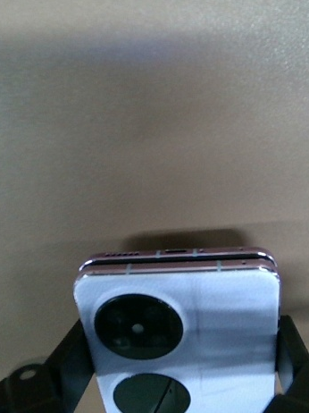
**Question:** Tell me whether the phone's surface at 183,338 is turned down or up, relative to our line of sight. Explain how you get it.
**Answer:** Normal (right, down, forward): x=-0.11, y=0.38, z=-0.92
Result: down

